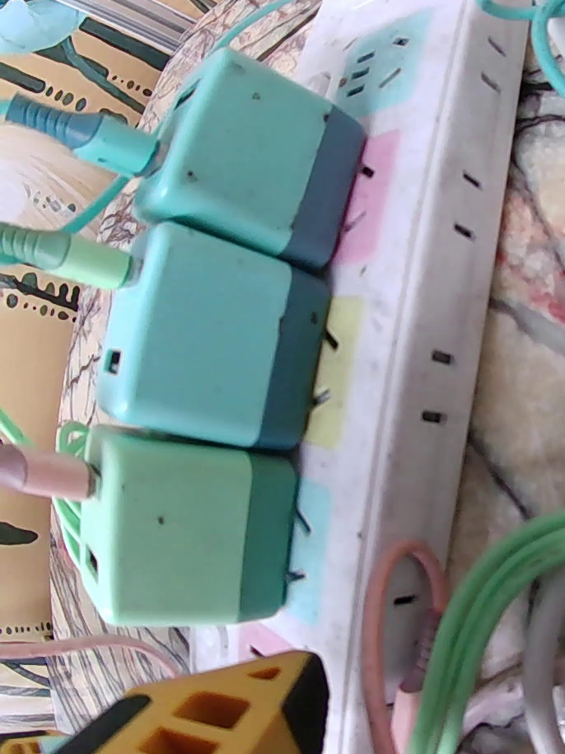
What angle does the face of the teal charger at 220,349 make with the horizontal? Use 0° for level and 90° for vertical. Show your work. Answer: Normal (right, down, forward): x=0.50, y=0.09, z=-0.86
Up: x=-0.81, y=-0.17, z=-0.57
Result: 86 degrees
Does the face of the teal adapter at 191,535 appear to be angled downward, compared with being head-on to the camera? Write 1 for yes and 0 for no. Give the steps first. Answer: Normal (right, down, forward): x=0.48, y=0.07, z=-0.87
Result: 1
